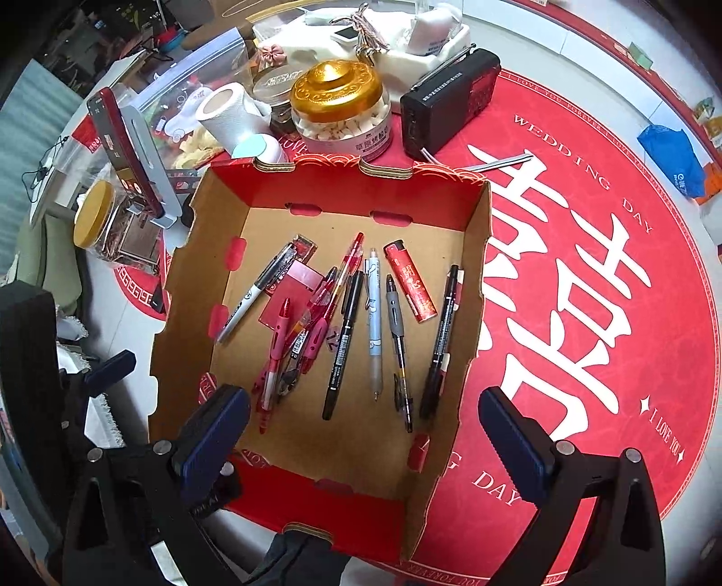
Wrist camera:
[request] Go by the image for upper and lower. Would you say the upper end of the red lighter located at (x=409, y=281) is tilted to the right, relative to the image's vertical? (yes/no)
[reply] No
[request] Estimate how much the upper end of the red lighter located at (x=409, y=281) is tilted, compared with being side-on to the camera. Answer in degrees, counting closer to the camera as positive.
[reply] -7
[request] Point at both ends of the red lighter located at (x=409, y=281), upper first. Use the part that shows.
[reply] (x=390, y=243) and (x=427, y=319)
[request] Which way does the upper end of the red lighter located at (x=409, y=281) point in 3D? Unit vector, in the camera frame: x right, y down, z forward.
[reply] (-0.41, -0.90, 0.16)
